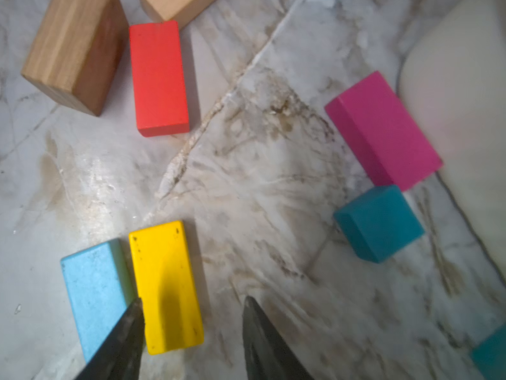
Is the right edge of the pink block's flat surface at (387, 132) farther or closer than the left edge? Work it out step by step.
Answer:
Normal (right, down, forward): x=0.23, y=-0.06, z=-0.97
Result: farther
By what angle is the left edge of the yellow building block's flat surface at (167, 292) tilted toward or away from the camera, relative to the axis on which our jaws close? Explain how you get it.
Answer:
Normal (right, down, forward): x=0.24, y=-0.08, z=-0.97
Line between the fingertips: x=0.97, y=0.01, z=0.26
Result: away by 1 deg
